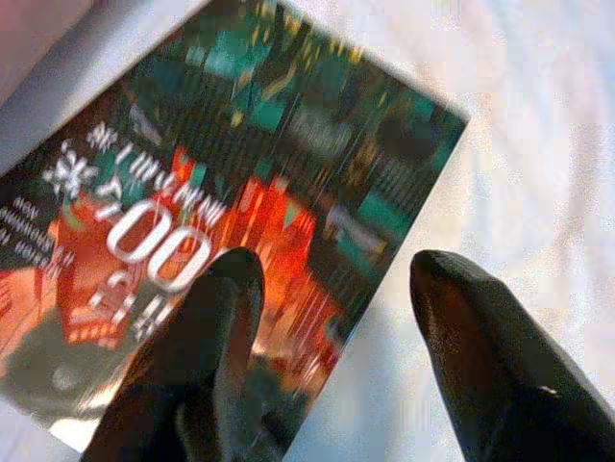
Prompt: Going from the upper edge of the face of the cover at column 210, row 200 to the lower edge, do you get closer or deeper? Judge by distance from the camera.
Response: Closer.

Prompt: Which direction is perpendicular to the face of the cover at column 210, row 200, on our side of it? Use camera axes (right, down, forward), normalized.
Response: x=0.16, y=-0.38, z=-0.91

